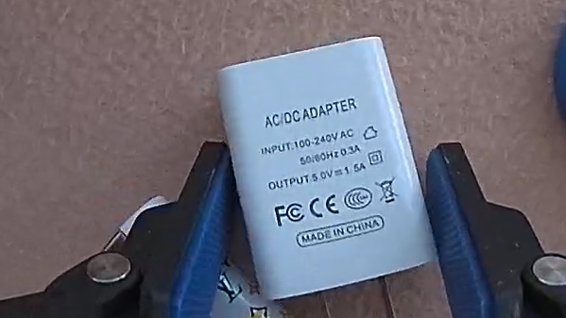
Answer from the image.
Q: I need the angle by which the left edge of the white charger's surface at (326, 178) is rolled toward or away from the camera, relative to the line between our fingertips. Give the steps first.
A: Normal (right, down, forward): x=-0.08, y=-0.12, z=-0.99
Line between the fingertips: x=1.00, y=0.01, z=-0.07
Result: 0 degrees
